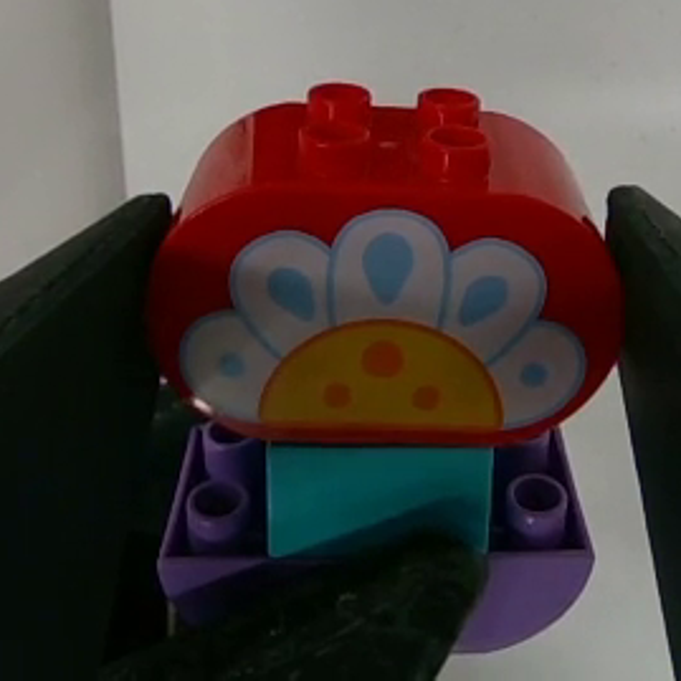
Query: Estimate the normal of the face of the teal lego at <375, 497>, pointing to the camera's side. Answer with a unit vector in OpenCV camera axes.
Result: [-0.03, 0.52, -0.85]
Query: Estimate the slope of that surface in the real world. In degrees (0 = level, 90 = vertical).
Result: 52°
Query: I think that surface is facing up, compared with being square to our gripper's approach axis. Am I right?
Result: Yes
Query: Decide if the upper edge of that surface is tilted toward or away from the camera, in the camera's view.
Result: Toward the camera
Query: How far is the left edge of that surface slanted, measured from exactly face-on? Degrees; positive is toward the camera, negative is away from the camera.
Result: 0
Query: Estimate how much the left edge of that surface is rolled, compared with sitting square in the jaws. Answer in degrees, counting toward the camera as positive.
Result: 3
